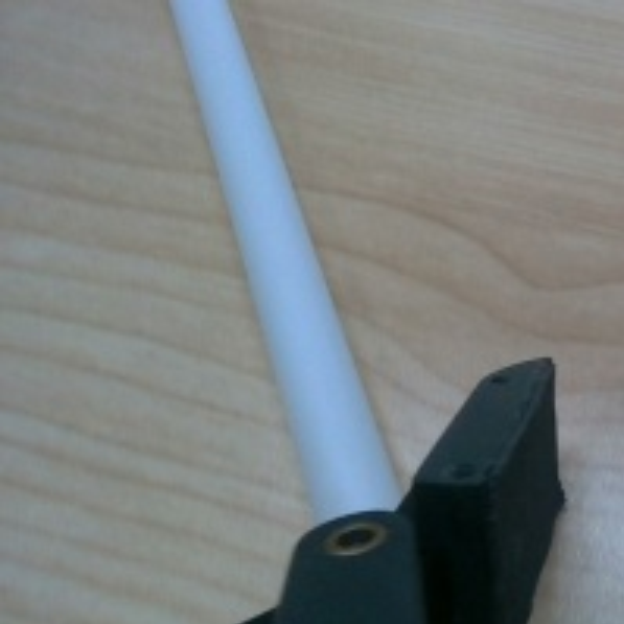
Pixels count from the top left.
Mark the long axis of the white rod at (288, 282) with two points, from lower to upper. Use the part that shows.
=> (360, 518) and (202, 1)
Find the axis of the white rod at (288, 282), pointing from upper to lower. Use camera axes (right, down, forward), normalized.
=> x=0.20, y=0.73, z=-0.65
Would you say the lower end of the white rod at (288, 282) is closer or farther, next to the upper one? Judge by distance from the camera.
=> Closer.
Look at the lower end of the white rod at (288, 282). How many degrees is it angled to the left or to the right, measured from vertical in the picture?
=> Right by 17 deg.
